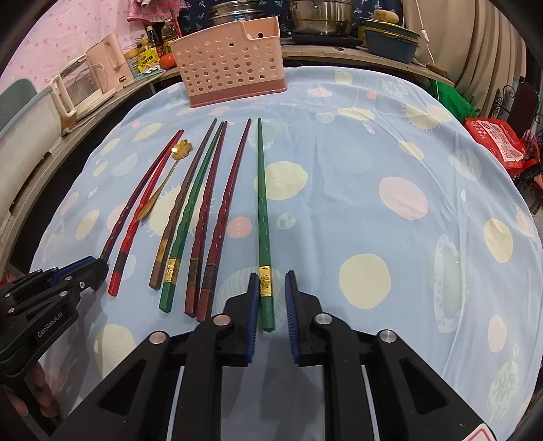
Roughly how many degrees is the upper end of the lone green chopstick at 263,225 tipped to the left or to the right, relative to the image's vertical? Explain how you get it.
Ends: upper 259,118; lower 268,332
Result: 2 degrees left
